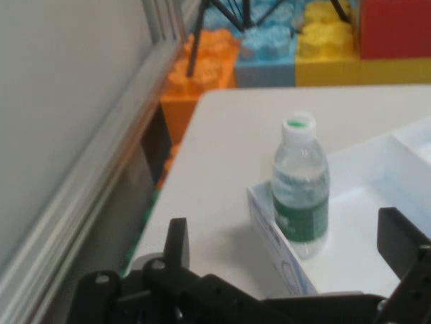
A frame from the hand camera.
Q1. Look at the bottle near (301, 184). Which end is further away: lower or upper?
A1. the lower end

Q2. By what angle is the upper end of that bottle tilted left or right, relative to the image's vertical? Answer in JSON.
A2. {"direction": "left", "degrees": 4}

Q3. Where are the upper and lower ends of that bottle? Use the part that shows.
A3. (296, 113) and (306, 258)

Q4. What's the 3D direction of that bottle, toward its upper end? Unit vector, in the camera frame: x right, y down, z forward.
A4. (-0.16, -0.81, -0.57)

